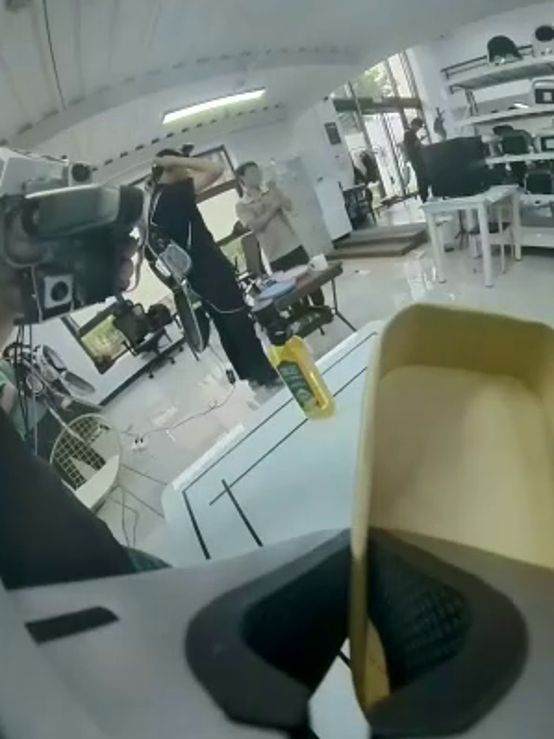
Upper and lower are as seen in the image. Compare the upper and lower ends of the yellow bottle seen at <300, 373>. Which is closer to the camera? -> Upper.
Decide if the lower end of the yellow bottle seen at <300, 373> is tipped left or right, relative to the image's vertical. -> Right.
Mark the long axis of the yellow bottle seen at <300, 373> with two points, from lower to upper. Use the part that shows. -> <326, 418> and <273, 327>
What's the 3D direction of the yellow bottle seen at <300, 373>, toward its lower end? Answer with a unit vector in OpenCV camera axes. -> (0.49, 0.77, 0.40)
